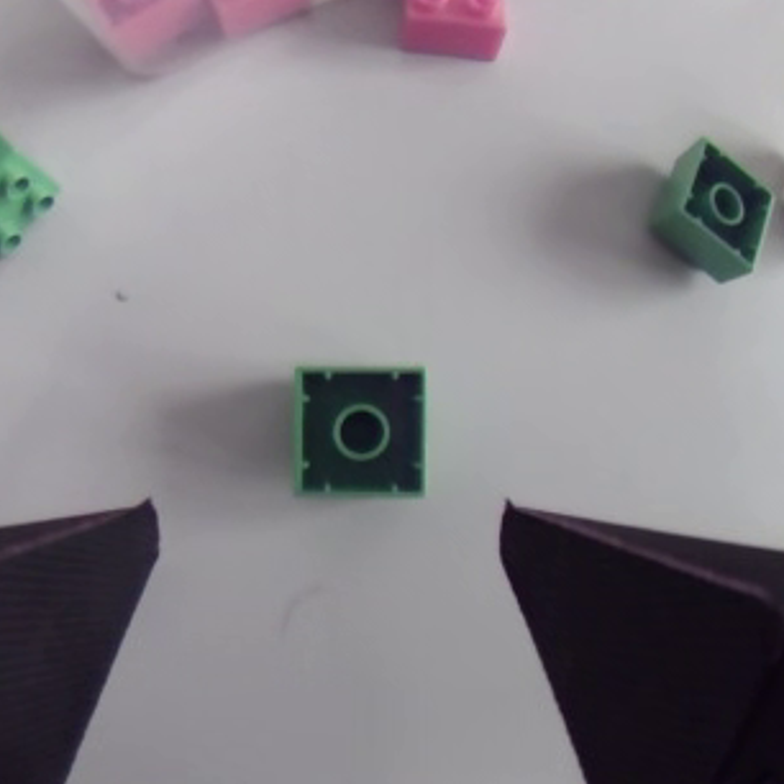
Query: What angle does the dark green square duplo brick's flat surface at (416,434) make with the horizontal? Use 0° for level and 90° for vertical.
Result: 3 degrees
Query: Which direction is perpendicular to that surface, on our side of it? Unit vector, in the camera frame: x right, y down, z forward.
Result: x=0.04, y=-0.01, z=-1.00
